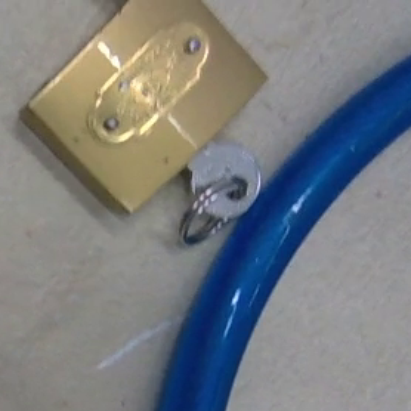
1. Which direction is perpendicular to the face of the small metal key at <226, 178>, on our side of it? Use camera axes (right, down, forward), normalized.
x=0.53, y=-0.13, z=-0.84
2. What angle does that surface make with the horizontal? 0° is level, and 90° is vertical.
9 deg
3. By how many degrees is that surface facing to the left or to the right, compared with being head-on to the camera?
to the right by 34 deg
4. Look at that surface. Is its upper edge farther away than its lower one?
yes
